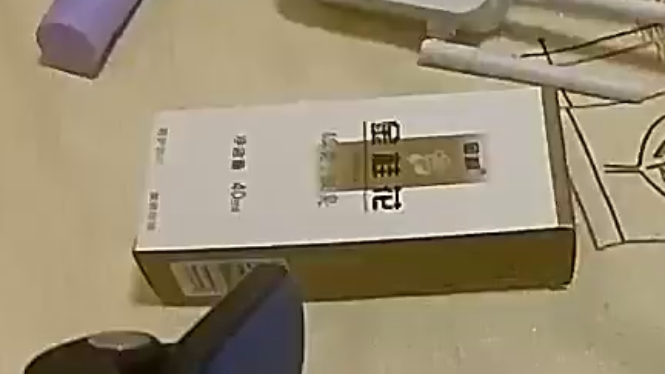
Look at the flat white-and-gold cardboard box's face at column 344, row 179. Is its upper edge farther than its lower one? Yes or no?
yes
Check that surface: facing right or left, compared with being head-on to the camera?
left
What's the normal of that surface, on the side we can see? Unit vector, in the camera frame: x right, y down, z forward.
x=-0.13, y=-0.53, z=-0.84
